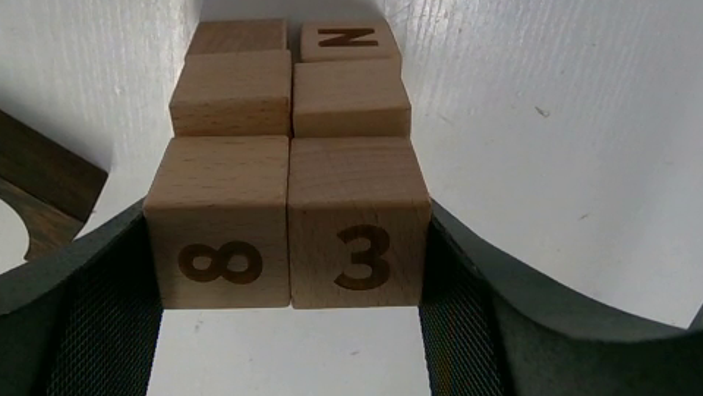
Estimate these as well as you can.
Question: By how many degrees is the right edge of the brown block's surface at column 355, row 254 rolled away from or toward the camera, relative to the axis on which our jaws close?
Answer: Away from the camera by 1°.

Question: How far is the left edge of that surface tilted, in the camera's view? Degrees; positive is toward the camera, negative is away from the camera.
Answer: 4

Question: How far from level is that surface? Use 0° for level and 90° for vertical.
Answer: 6°.

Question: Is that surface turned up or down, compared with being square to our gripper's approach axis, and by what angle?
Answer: Up by 25°.

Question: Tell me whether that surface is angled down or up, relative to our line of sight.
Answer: Down.

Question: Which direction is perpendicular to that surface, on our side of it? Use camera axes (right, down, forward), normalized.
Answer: x=0.06, y=0.53, z=-0.85

